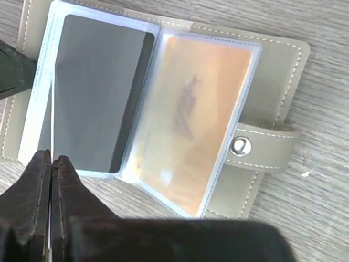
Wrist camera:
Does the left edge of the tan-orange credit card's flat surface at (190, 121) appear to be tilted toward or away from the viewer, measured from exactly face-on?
Away

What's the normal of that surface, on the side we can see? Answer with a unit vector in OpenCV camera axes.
(-0.62, -0.01, -0.78)

